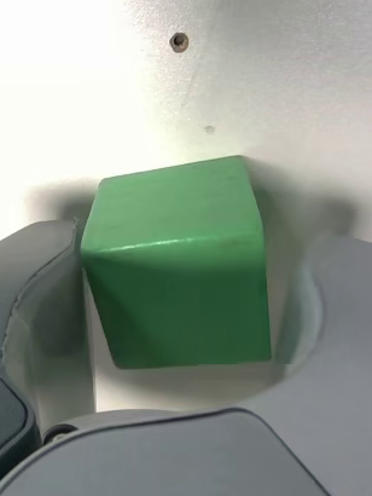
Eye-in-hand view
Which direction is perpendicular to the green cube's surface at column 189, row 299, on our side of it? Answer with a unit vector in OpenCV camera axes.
[0.01, 0.50, -0.87]
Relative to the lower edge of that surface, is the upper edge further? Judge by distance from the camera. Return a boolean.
false
